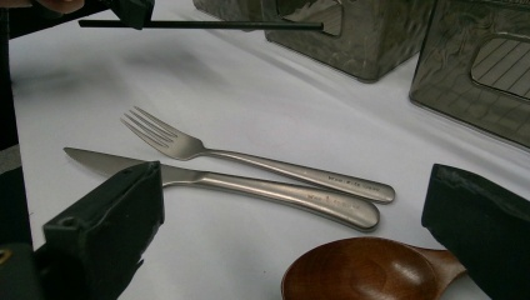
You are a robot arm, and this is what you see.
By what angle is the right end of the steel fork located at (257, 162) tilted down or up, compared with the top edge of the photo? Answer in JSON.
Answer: {"direction": "down", "degrees": 14}
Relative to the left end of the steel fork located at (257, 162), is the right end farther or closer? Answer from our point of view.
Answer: closer
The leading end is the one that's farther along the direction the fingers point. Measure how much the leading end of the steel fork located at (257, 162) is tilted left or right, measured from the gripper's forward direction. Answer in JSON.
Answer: {"direction": "left", "degrees": 65}
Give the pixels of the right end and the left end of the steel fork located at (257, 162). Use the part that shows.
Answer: (395, 195) and (117, 128)
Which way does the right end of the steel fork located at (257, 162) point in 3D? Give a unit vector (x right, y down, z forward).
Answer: [0.90, 0.20, -0.38]
